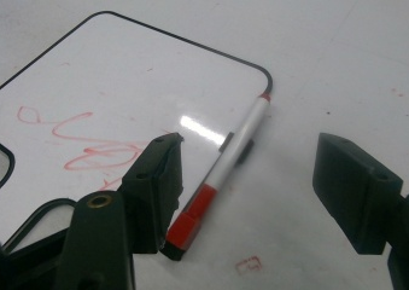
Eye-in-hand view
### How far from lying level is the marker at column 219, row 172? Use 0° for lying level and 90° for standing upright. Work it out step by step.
Ends: upper column 268, row 94; lower column 167, row 256
Axis, lower to upper (right, down, forward): x=0.53, y=-0.77, z=0.36
Up: x=-0.14, y=-0.48, z=-0.87
Result: 1 degree.

